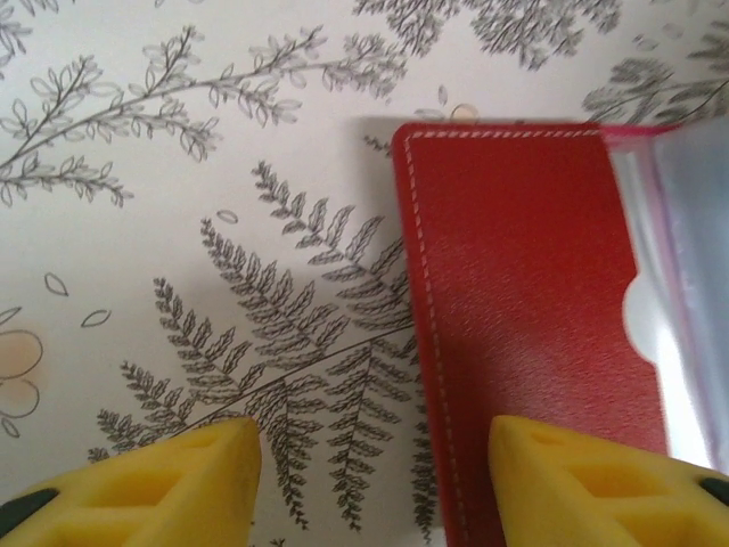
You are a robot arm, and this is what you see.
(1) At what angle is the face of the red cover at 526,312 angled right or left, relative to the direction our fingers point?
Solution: right by 8 degrees
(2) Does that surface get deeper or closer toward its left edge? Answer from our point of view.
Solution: closer
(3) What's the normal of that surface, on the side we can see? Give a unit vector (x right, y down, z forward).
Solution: [0.10, -0.16, -0.98]
